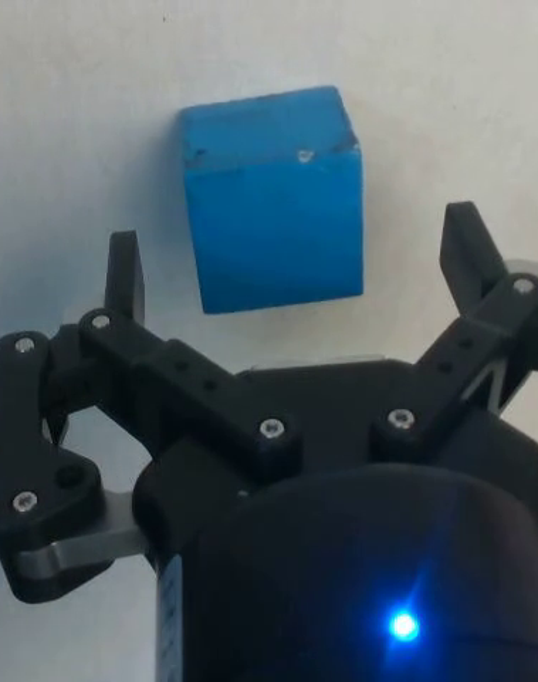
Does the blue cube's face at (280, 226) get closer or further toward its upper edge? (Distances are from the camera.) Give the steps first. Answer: Normal (right, down, forward): (0.07, 0.60, -0.80)
Result: Closer.
